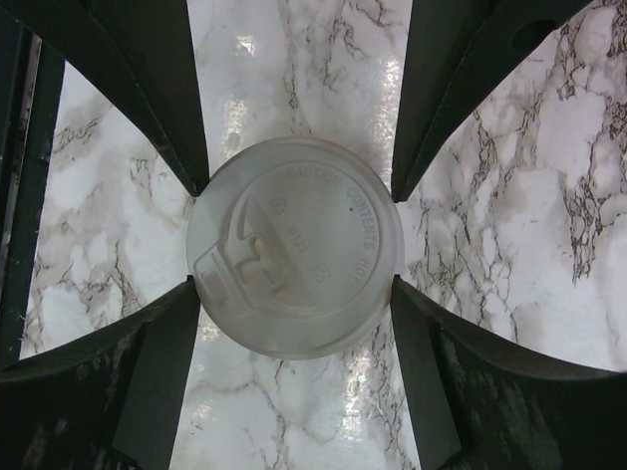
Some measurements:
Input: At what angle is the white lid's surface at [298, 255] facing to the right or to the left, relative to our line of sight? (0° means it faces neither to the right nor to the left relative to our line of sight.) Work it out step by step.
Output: Normal (right, down, forward): (-0.02, -0.07, -1.00)
Result: 3° to the left
